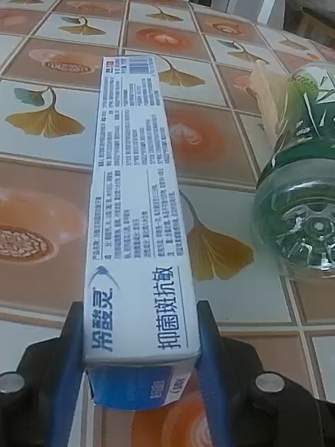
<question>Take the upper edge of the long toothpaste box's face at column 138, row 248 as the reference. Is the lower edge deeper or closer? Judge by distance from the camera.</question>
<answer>Closer</answer>
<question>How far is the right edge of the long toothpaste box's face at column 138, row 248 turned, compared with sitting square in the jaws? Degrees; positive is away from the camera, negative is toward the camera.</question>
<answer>-4</answer>
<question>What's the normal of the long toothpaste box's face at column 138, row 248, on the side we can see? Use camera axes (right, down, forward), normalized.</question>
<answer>[0.00, -0.66, -0.75]</answer>
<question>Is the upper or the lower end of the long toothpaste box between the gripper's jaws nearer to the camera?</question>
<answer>Lower</answer>
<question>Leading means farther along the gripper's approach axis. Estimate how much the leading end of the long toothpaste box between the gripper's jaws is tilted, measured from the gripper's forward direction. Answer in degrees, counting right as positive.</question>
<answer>-3</answer>
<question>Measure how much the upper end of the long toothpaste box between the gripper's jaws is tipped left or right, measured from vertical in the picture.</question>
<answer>Left by 3°</answer>
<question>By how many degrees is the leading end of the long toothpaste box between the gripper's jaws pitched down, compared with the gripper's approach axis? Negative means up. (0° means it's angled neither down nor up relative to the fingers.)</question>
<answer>-33</answer>
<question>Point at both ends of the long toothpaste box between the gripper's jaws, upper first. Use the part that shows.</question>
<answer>column 128, row 56 and column 145, row 409</answer>
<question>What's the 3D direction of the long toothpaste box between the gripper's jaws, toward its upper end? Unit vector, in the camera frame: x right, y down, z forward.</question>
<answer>[-0.09, -0.75, 0.66]</answer>
